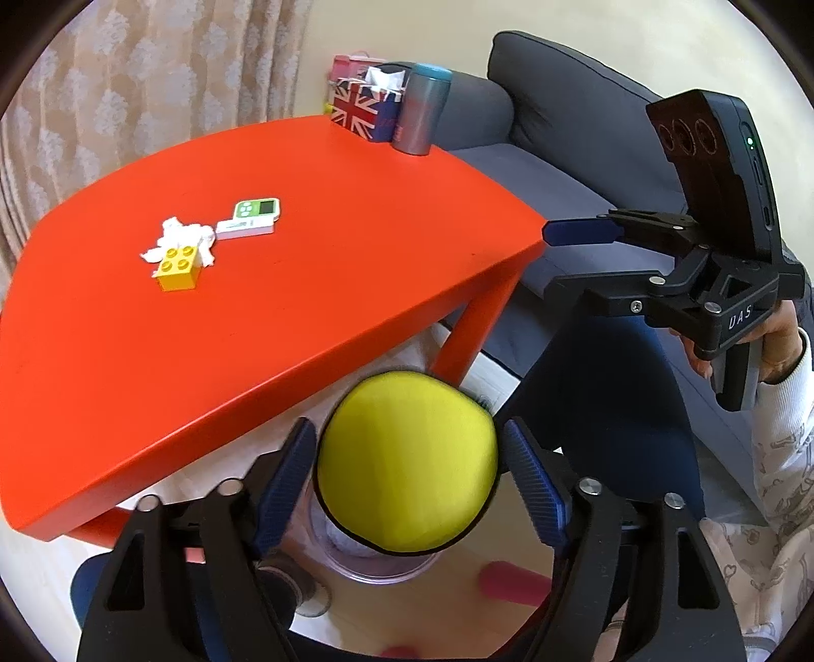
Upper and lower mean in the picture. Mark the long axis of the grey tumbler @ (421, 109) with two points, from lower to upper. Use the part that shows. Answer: (410, 154) and (434, 65)
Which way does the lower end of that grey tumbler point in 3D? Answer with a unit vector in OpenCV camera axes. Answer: (-0.21, 0.62, 0.76)
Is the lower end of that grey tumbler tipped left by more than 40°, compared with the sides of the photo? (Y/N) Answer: N
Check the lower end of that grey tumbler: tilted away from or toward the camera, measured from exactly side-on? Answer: Away.
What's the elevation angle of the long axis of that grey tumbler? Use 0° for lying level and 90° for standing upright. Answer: 88°.
